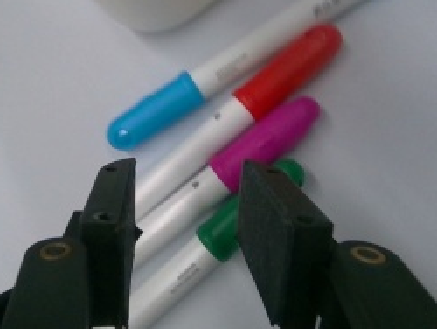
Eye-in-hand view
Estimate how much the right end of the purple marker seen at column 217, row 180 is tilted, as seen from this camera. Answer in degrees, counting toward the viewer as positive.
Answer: 4
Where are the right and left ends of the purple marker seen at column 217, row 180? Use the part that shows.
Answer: column 312, row 99 and column 126, row 256
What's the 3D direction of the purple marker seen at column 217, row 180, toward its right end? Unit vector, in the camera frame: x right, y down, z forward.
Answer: (0.76, -0.65, -0.04)
